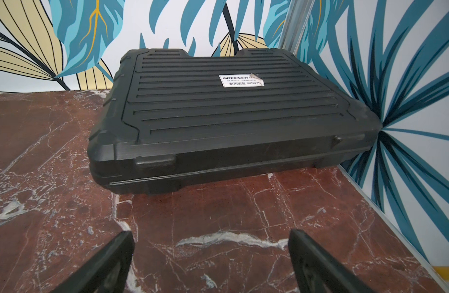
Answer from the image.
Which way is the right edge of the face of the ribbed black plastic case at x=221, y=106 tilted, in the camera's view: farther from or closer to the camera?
farther from the camera
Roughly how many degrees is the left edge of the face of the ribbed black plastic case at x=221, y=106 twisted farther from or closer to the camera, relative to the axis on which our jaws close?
4 degrees closer to the camera
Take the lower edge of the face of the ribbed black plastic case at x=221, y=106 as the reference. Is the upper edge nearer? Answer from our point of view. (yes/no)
no
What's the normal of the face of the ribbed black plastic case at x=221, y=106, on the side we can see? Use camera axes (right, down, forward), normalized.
x=0.13, y=-0.68, z=-0.73
